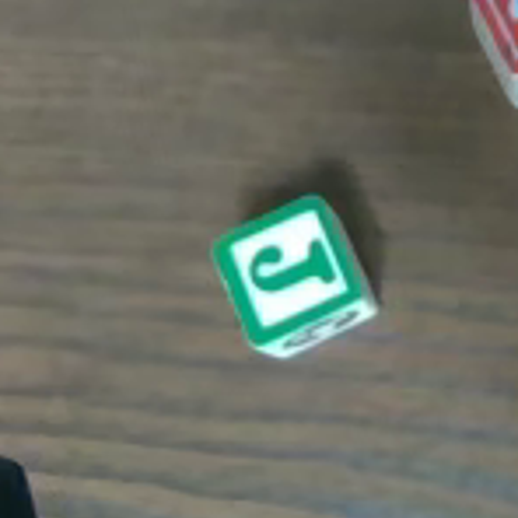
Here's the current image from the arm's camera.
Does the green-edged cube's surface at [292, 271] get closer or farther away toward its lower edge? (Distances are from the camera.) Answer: Closer.
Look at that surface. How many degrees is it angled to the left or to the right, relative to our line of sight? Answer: 11° left.
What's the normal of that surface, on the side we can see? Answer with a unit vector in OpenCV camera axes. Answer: (-0.22, -0.16, -0.96)
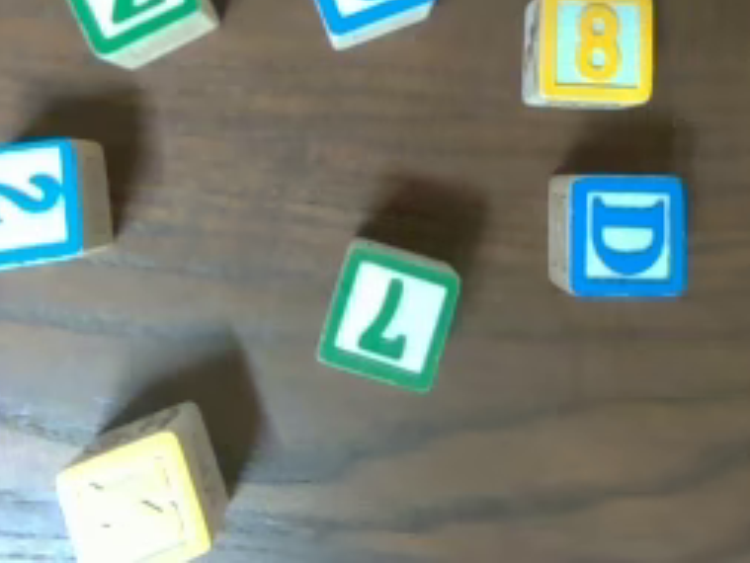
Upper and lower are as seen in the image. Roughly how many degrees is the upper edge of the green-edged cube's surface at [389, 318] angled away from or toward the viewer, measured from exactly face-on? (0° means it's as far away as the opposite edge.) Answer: 7° toward.
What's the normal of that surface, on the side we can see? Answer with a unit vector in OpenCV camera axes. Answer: (0.00, 0.09, -1.00)
